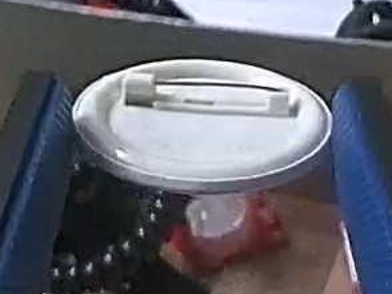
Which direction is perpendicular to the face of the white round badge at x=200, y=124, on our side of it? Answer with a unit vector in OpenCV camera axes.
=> x=0.00, y=-0.67, z=-0.74
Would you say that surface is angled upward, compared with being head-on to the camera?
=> Yep
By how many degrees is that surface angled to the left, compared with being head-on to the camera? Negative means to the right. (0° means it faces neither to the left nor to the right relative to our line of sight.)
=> 0
